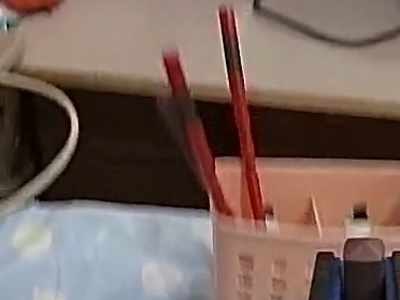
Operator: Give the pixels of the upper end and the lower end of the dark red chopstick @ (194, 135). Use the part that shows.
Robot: (167, 50) and (224, 219)
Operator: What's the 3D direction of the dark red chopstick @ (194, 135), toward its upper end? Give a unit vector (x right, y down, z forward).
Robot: (-0.26, -0.76, -0.60)
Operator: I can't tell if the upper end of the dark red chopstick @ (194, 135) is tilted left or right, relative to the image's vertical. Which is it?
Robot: left
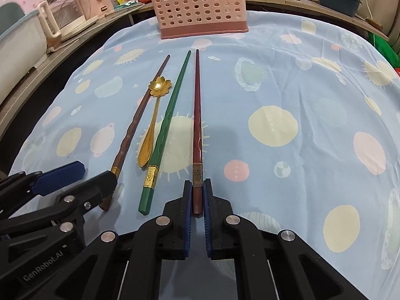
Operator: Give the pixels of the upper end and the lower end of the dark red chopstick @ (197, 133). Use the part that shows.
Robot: (197, 49) and (197, 217)
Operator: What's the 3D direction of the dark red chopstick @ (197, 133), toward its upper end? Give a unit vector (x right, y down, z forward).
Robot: (-0.01, -0.83, 0.56)
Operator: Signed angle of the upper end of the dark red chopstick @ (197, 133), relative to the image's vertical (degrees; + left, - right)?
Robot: 0
